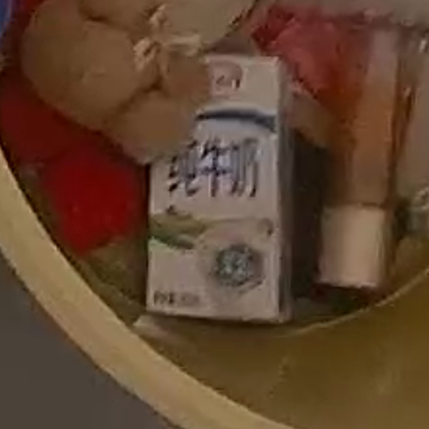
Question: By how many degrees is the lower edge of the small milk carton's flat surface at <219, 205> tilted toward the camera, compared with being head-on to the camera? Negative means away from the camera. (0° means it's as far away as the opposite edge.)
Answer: -2

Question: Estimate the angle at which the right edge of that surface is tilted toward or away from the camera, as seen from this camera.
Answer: 3° toward

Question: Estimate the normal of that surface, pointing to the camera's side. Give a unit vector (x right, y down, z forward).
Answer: x=-0.06, y=0.05, z=-1.00

